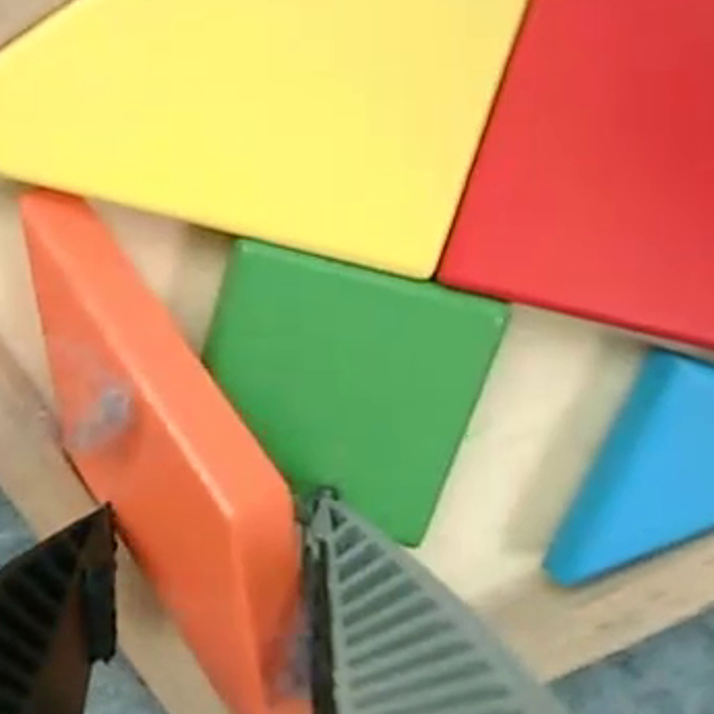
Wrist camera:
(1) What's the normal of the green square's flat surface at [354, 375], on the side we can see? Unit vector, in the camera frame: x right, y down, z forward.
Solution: x=0.10, y=0.33, z=-0.94
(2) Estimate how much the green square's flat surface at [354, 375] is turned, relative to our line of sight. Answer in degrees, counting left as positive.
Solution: -6
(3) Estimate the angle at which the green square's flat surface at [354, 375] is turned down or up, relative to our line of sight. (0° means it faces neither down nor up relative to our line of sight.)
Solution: Down by 20°
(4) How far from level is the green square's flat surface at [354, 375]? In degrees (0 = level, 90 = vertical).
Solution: 3°
